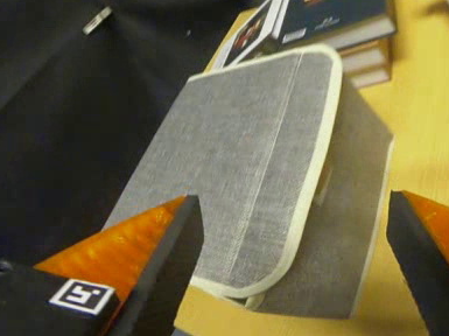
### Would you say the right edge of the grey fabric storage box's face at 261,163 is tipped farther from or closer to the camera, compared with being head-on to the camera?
closer

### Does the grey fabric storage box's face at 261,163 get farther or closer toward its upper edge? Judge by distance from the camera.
farther

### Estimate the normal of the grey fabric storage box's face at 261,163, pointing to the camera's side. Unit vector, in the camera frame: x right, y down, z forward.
x=-0.63, y=-0.41, z=-0.65

